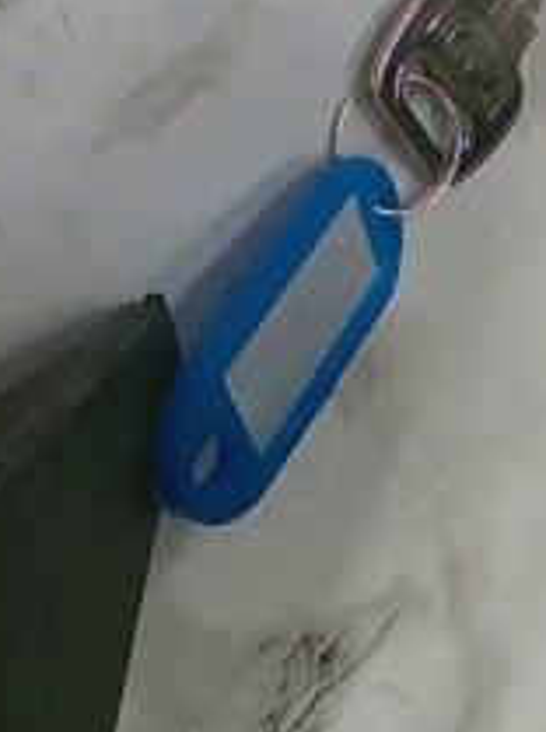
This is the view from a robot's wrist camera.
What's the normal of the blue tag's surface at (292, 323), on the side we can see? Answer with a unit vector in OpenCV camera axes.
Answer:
[0.55, 0.24, -0.80]
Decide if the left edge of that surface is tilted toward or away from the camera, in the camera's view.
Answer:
toward the camera
